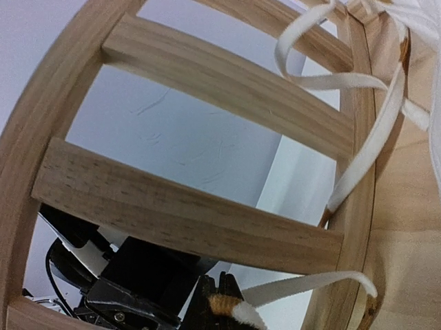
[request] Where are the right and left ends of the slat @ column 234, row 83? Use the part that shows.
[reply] column 354, row 148 and column 107, row 35
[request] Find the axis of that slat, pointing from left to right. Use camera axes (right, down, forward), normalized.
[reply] [0.90, 0.34, 0.25]
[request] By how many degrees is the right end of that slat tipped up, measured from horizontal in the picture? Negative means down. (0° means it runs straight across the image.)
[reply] -25
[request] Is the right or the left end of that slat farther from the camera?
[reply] right
